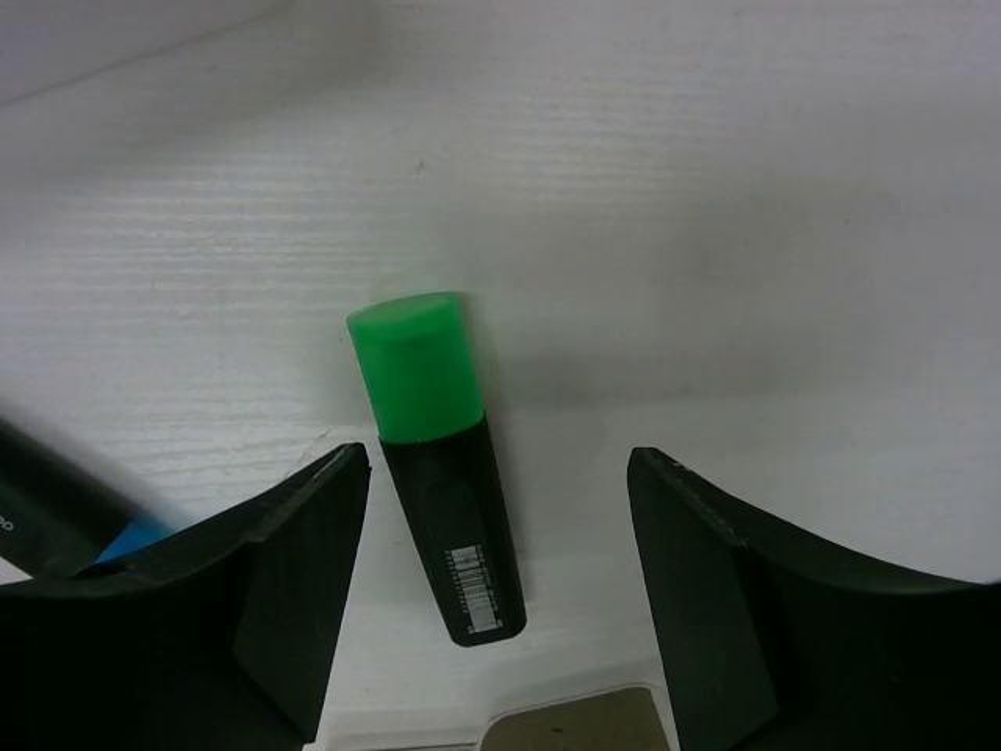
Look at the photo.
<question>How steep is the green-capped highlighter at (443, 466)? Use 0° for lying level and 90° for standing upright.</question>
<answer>1 deg</answer>
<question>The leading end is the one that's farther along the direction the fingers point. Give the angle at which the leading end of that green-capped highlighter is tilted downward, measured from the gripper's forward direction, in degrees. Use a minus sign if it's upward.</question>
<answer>-65</answer>
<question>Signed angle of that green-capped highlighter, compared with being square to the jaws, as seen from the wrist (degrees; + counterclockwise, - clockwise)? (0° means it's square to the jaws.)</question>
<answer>12</answer>
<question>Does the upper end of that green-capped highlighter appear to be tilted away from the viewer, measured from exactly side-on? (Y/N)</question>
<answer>N</answer>
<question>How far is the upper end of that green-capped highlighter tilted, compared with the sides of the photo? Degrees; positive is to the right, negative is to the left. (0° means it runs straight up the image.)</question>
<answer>-16</answer>
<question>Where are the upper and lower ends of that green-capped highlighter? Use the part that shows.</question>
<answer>(397, 299) and (492, 643)</answer>
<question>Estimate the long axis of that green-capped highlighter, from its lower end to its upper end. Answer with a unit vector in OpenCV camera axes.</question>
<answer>[-0.20, -0.89, -0.40]</answer>
